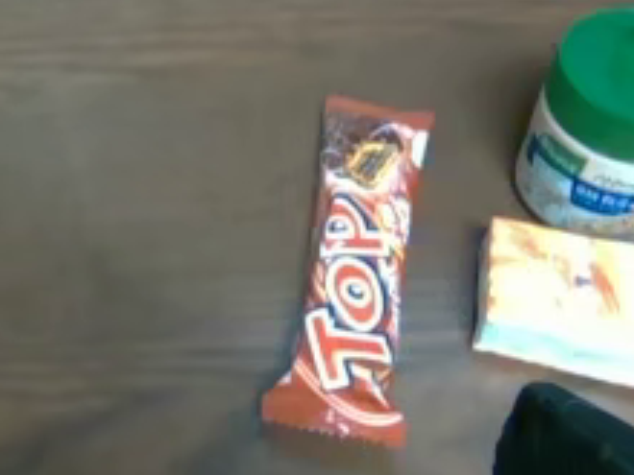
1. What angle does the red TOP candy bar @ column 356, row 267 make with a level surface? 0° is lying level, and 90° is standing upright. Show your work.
Ends: upper column 378, row 103; lower column 334, row 437
Axis, lower to upper (right, down, forward): (0.15, -0.84, 0.53)
Up: (0.07, -0.56, -0.83)
Result: 2°
